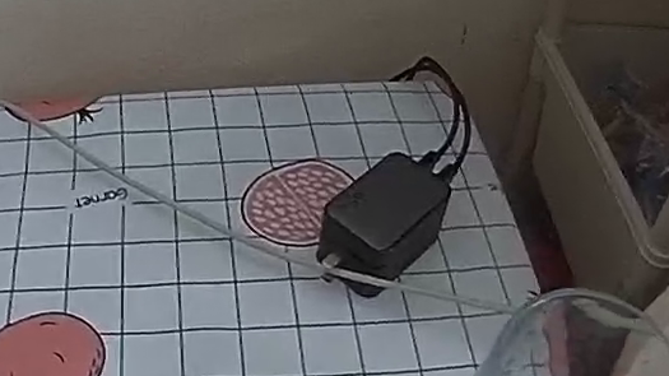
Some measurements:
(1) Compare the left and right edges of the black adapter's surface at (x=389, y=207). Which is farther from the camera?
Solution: The right edge.
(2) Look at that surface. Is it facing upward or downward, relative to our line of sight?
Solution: Upward.
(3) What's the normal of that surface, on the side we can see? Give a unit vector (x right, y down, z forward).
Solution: [0.12, -0.68, -0.72]
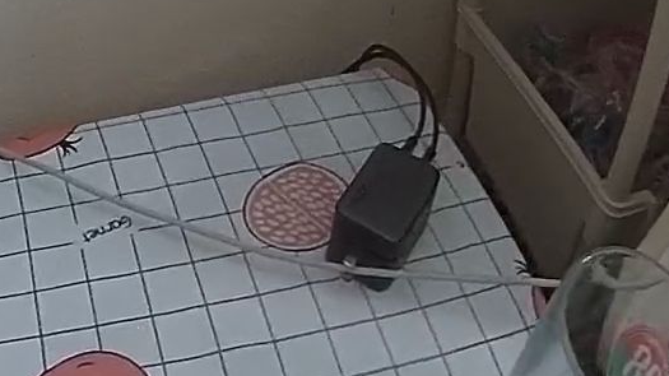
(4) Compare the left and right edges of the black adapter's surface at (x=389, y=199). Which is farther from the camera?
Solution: The right edge.
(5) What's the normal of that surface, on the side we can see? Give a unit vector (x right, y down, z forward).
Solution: [0.16, -0.69, -0.70]
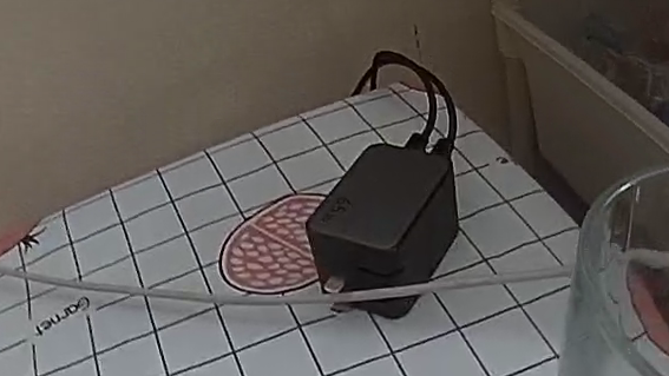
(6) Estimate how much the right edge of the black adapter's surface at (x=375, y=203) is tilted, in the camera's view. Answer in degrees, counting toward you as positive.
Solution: 10
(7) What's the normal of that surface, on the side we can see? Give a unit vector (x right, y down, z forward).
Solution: [-0.16, -0.78, -0.61]
